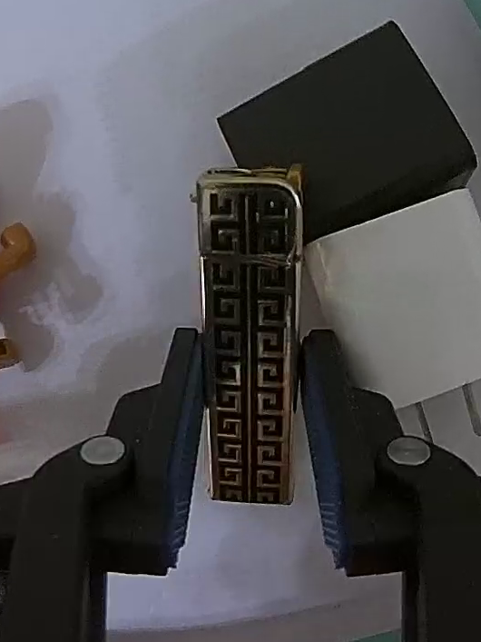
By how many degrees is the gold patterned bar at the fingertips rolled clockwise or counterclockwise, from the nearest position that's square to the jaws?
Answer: counterclockwise by 1 deg
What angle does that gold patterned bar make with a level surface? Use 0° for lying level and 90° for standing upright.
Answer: 22 deg
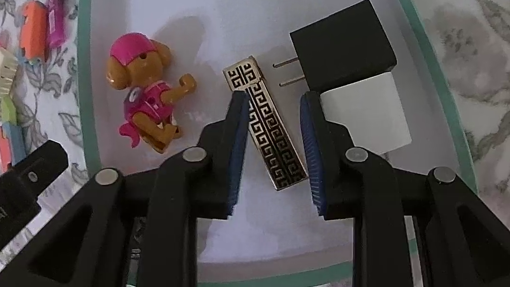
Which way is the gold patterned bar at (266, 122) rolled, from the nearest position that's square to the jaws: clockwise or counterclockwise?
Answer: counterclockwise
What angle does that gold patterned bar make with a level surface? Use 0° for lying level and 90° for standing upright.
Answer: 0 deg
